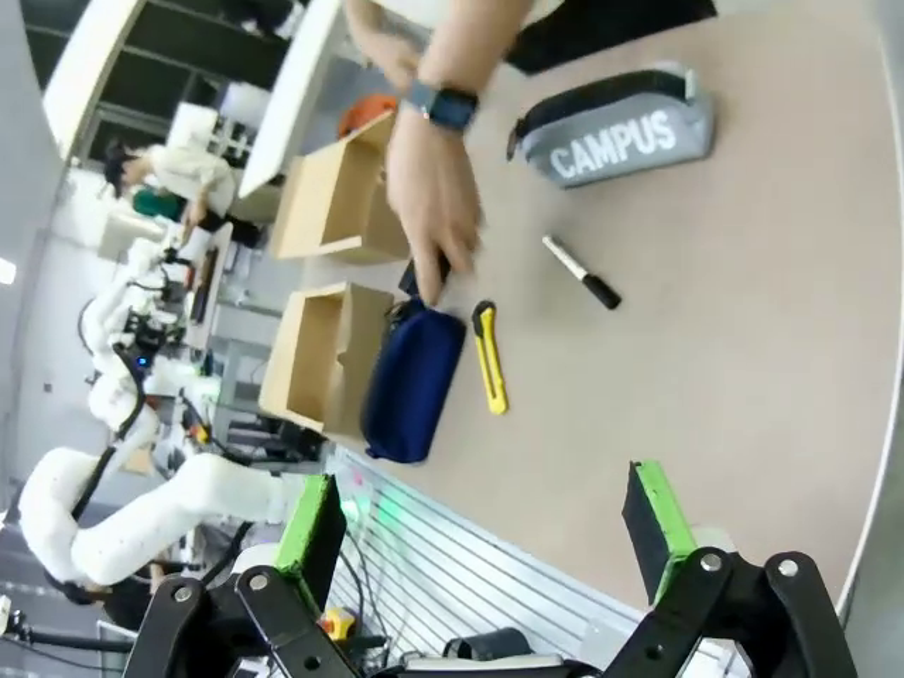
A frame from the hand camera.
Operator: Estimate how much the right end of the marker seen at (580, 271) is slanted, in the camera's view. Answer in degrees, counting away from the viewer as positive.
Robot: -43
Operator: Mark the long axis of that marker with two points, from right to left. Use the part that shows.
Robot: (617, 306) and (543, 237)
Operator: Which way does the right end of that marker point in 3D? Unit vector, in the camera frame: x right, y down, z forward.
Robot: (0.37, 0.59, -0.72)
